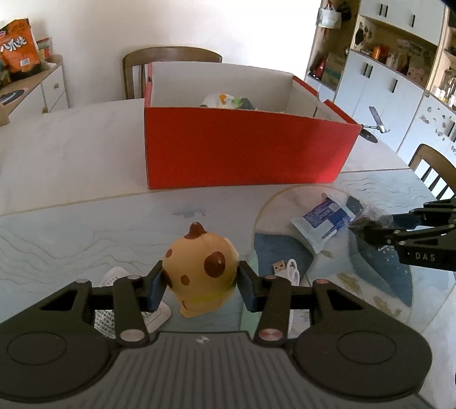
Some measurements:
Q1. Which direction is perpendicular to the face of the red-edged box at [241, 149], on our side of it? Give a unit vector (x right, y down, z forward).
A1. (0.23, 0.76, -0.61)

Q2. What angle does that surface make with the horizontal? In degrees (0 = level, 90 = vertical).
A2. 87 degrees

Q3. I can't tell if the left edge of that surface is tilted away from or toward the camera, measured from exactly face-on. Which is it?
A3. toward

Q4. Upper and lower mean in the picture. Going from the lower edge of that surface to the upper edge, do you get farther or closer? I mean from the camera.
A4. closer

